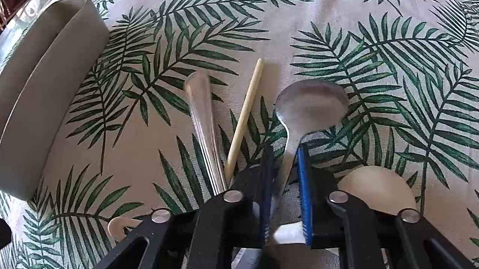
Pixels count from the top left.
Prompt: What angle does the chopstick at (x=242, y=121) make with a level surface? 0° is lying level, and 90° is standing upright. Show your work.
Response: Ends: upper (x=262, y=58); lower (x=224, y=184)
Axis, lower to upper (right, down, forward): (0.27, -0.90, 0.34)
Up: (-0.17, -0.39, -0.90)
Result: 0°

